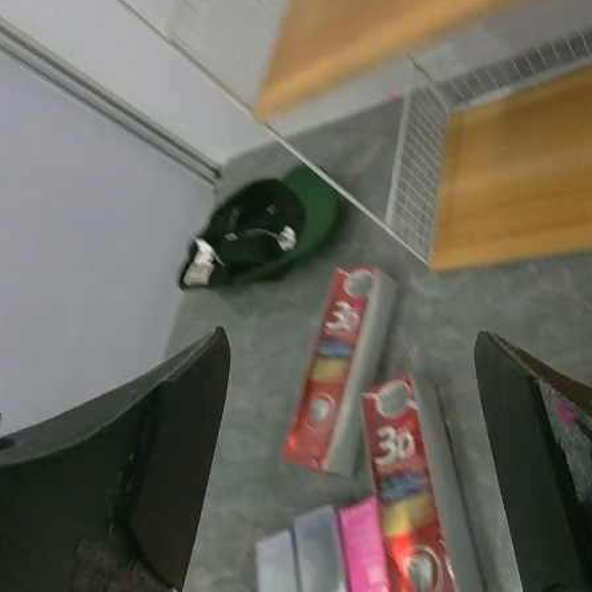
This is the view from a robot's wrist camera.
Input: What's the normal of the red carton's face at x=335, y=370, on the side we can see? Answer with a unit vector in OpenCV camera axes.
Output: (-0.66, -0.38, -0.64)
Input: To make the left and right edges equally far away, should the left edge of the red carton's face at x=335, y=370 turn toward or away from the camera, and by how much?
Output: Turn it toward the camera by 40°.
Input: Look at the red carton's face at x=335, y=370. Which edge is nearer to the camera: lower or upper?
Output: Lower.
